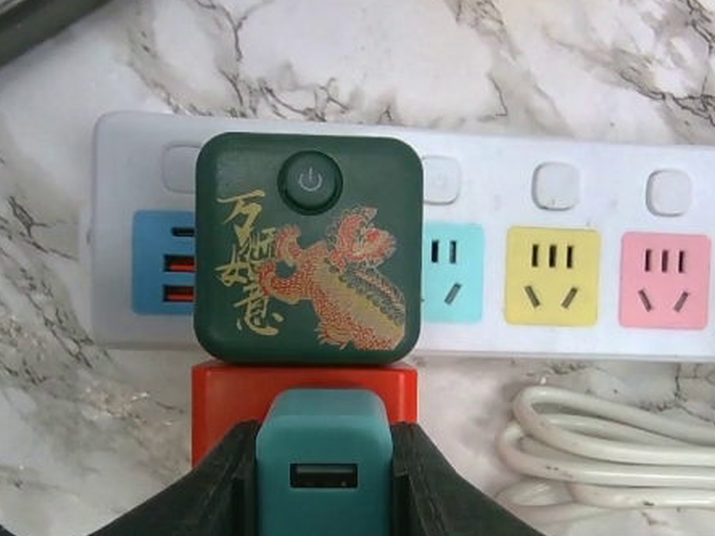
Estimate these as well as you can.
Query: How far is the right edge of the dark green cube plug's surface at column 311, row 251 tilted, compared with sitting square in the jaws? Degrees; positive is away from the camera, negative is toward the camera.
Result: 4
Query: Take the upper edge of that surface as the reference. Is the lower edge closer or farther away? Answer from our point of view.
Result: Closer
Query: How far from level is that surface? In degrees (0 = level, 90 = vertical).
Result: 1 degree
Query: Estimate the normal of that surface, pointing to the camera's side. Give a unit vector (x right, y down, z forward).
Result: [0.08, -0.13, -0.99]
